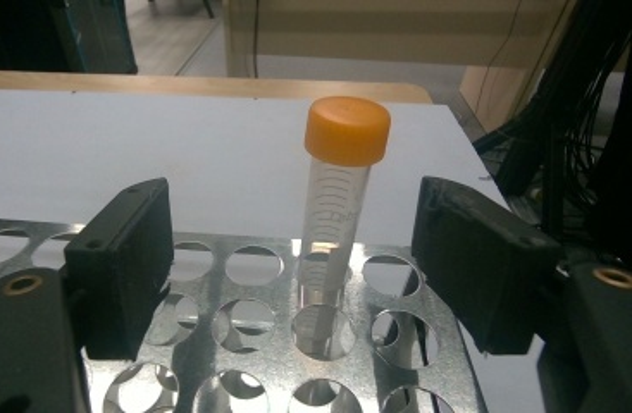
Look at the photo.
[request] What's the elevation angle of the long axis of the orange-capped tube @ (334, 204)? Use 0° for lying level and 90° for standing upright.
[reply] 87°
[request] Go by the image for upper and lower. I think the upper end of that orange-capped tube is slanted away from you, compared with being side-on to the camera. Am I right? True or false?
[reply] false
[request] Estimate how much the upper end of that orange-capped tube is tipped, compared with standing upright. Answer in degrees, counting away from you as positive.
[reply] 3
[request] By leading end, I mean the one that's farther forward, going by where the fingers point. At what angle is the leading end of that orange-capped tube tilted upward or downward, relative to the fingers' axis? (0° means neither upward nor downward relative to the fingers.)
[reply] 71° down
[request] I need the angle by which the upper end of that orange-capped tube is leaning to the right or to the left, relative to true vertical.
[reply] 0°
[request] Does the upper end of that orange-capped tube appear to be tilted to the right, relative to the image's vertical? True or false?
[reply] true
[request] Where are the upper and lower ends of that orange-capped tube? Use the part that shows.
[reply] (350, 97) and (318, 310)
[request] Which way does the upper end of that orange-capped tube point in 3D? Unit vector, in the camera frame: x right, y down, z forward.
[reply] x=0.09, y=-0.79, z=-0.60
